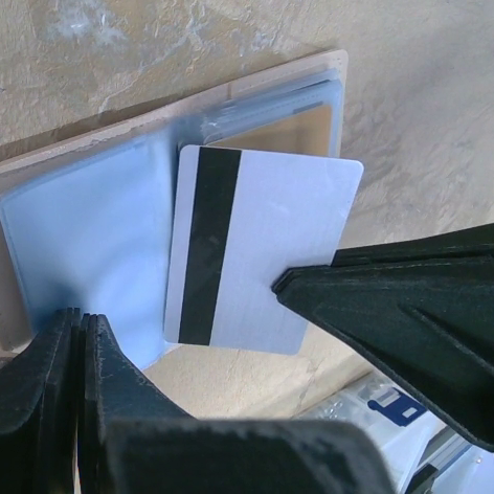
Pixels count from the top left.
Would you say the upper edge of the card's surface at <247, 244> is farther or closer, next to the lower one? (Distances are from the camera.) Closer.
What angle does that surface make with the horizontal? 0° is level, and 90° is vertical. 40 degrees.
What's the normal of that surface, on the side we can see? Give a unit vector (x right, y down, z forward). x=0.10, y=0.52, z=-0.85
